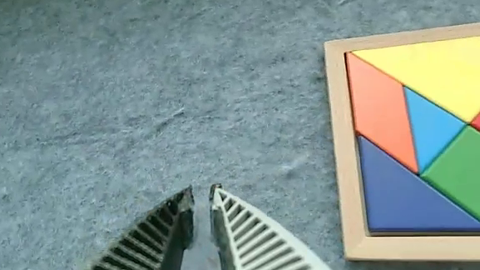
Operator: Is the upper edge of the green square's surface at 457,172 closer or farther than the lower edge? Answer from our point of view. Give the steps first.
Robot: Normal (right, down, forward): x=-0.18, y=-0.40, z=-0.90
Result: Farther
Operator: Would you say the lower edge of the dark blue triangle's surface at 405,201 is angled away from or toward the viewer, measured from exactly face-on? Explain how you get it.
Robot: Normal (right, down, forward): x=-0.22, y=-0.39, z=-0.89
Result: Toward
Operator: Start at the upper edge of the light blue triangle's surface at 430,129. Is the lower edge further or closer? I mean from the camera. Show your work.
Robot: Normal (right, down, forward): x=-0.19, y=-0.40, z=-0.90
Result: Closer
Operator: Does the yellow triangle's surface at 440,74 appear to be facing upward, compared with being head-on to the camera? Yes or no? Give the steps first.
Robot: Normal (right, down, forward): x=-0.19, y=-0.41, z=-0.89
Result: Yes
